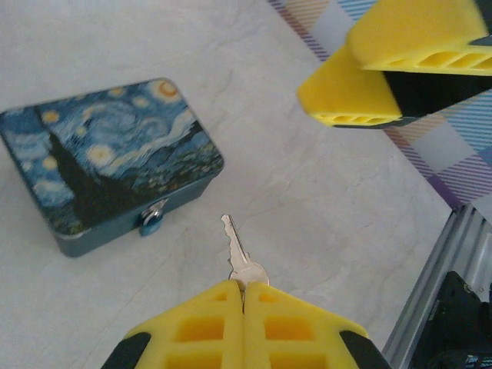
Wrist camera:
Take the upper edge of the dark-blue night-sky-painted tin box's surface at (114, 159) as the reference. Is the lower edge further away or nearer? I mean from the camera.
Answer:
Nearer
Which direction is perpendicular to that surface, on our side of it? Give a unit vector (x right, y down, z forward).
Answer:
(0.42, -0.43, -0.80)
